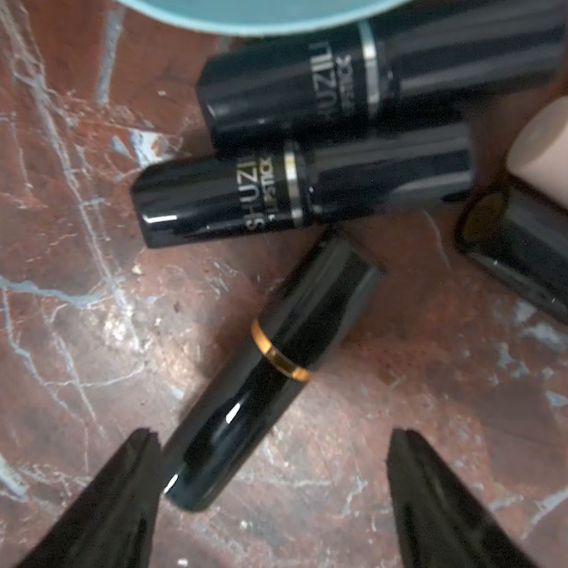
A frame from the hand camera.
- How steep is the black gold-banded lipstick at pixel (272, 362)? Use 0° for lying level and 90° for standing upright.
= 3 deg.
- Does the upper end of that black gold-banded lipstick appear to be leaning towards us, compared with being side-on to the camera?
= Yes.
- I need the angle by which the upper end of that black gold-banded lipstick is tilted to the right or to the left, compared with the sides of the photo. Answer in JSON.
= {"direction": "right", "degrees": 35}
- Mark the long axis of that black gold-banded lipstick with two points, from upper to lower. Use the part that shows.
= (355, 243) and (173, 506)
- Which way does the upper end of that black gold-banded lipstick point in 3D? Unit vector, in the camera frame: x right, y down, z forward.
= (0.57, -0.78, -0.24)
